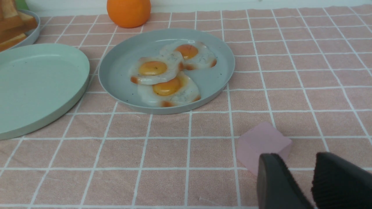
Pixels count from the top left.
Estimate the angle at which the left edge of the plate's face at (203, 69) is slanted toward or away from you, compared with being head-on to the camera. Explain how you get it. Normal (right, down, forward): (-0.06, -0.72, -0.69)
Result: 2 degrees away from me
